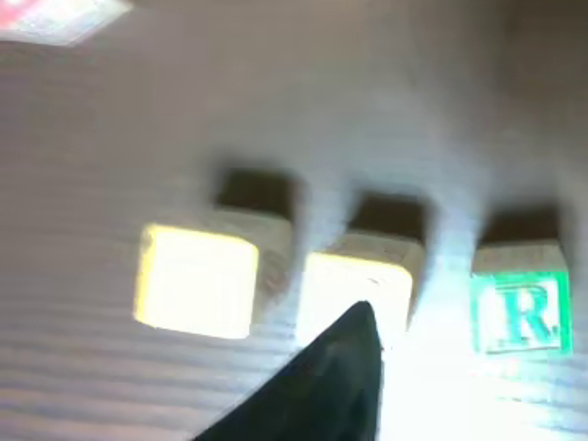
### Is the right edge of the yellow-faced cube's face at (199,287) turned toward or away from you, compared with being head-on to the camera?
Toward me

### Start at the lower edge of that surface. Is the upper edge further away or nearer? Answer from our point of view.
Nearer

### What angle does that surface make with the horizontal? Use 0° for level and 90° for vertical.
0 degrees

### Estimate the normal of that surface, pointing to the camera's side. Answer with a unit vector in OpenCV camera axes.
[-0.34, 0.20, -0.92]

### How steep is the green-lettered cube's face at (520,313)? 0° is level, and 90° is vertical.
1 degree

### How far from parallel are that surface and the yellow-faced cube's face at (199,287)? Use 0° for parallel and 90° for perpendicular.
1 degree

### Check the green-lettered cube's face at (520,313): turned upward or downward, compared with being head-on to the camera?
Downward

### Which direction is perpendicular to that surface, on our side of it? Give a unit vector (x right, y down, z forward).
[-0.33, 0.20, -0.92]

